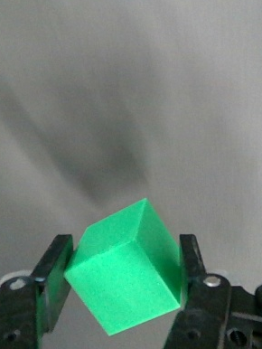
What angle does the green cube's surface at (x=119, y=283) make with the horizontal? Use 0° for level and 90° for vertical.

8°.

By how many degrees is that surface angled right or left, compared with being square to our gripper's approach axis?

8° left.

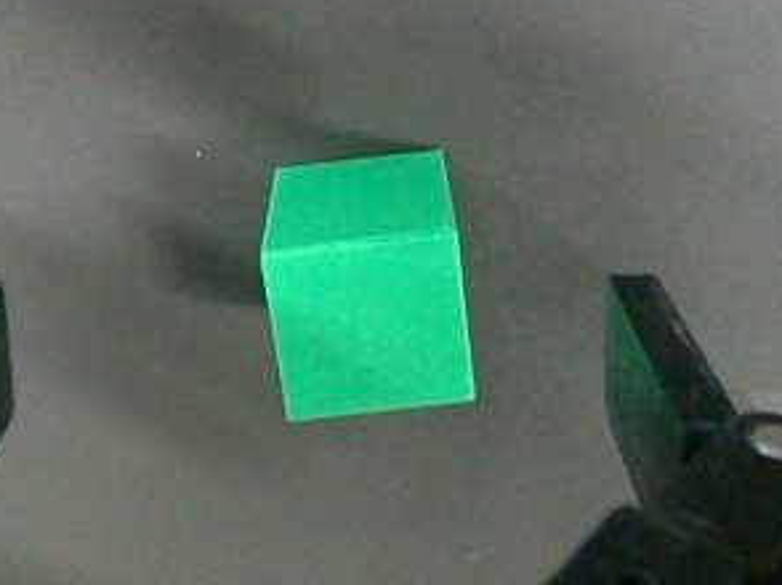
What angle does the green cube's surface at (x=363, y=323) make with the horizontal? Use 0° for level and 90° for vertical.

1°.

